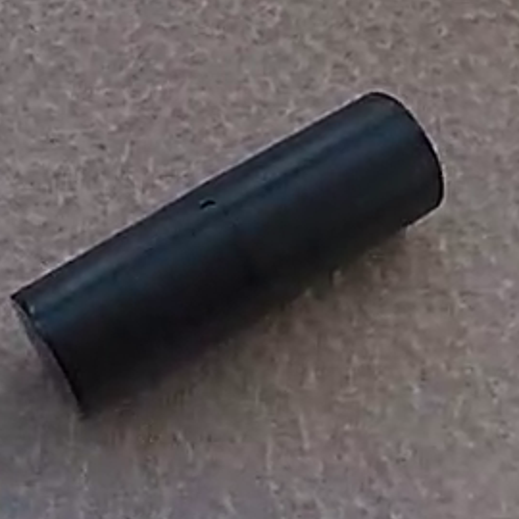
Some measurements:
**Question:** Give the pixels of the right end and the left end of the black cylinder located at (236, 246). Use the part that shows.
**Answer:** (423, 131) and (49, 363)

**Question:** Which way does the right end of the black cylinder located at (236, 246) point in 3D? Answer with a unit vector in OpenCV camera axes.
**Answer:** (0.81, -0.51, 0.29)

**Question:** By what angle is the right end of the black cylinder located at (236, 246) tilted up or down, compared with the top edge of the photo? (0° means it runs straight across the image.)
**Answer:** 32 deg up

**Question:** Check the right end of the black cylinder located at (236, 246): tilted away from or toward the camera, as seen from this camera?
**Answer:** away from the camera

